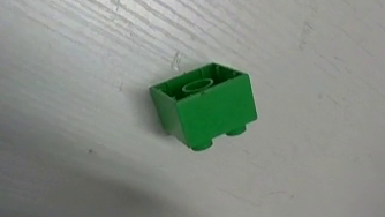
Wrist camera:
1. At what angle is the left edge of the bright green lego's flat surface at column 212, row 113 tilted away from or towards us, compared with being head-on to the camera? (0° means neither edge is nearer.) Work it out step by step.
Normal (right, down, forward): x=0.37, y=0.19, z=-0.91
Result: towards by 25 deg
